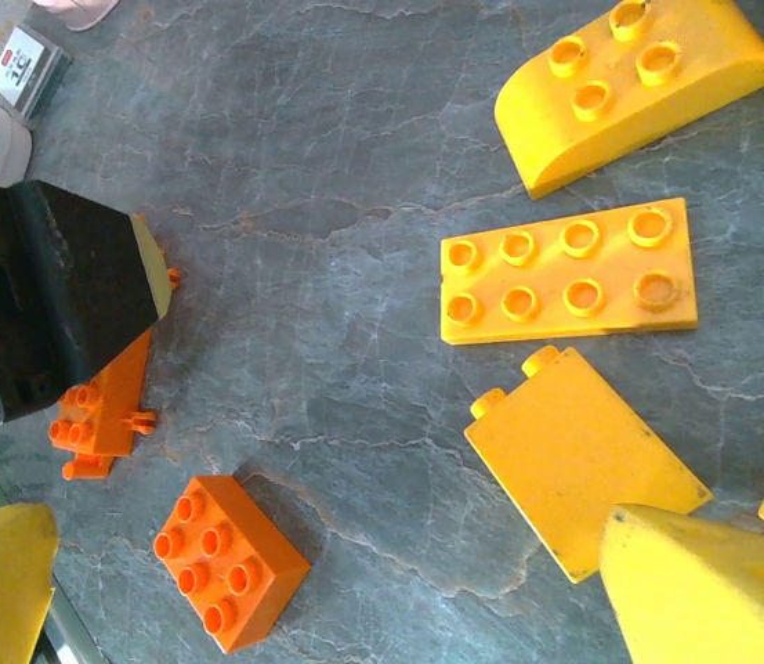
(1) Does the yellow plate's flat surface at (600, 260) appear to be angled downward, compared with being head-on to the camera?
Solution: no
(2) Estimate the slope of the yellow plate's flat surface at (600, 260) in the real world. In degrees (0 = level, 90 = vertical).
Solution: 1°
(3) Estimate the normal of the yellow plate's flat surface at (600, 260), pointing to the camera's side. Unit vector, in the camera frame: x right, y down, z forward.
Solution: [-0.46, -0.19, -0.87]
